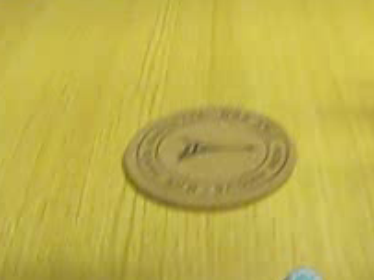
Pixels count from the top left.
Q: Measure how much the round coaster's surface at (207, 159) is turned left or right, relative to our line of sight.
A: Left by 3 degrees.
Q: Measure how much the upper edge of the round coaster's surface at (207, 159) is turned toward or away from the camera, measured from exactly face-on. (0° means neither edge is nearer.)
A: Away by 51 degrees.
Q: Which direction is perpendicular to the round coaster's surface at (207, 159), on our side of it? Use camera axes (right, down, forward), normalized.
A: x=-0.05, y=-0.80, z=-0.60
